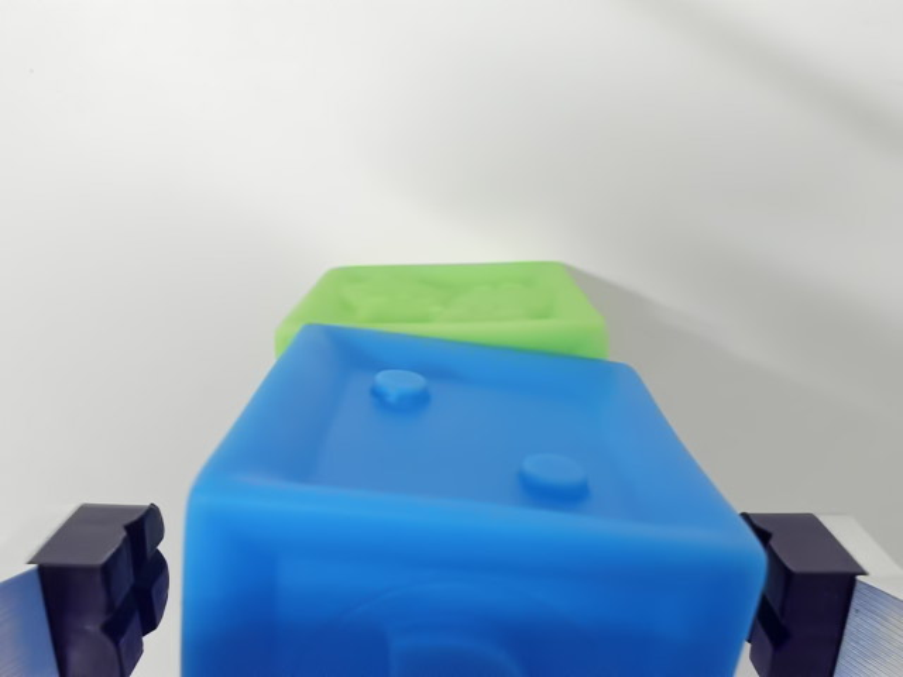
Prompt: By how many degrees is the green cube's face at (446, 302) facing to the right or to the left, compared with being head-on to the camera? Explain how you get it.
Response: Normal (right, down, forward): x=-0.01, y=-0.95, z=-0.32
Result: 2 degrees to the left.

